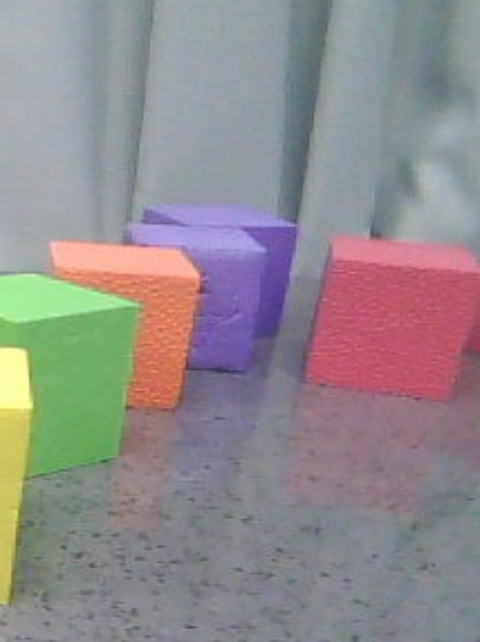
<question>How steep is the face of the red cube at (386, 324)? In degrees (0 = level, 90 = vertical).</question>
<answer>90 degrees.</answer>
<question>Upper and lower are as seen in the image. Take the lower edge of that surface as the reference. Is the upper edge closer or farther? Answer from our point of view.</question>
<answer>Closer.</answer>
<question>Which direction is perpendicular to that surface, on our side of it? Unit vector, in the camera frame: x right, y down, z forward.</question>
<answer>x=-0.05, y=0.22, z=-0.97</answer>
